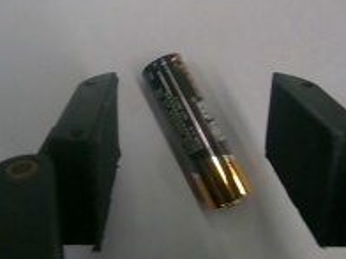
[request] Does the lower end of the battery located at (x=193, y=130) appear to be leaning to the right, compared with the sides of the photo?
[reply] Yes.
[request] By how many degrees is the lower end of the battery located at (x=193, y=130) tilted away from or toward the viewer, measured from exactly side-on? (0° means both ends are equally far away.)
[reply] 6 degrees toward.
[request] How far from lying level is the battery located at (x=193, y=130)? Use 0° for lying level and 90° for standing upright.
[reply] 1 degree.
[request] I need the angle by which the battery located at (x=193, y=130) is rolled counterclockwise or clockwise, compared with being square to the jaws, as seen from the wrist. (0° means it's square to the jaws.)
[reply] 28 degrees CCW.
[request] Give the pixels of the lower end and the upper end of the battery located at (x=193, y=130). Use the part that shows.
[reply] (x=229, y=207) and (x=159, y=58)
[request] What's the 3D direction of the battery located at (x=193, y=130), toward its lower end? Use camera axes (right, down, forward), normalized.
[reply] x=0.41, y=0.90, z=-0.13
